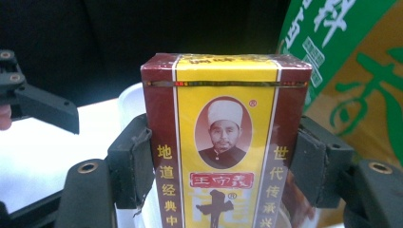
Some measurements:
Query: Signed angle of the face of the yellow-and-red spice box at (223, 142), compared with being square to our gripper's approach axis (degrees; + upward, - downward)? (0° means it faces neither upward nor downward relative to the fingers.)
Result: -4
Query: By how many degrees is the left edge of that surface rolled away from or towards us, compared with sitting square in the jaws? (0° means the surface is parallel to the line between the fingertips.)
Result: 0 degrees
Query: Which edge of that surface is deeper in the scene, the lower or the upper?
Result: lower
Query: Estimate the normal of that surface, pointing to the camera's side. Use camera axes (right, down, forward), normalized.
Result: [0.00, 0.36, -0.93]
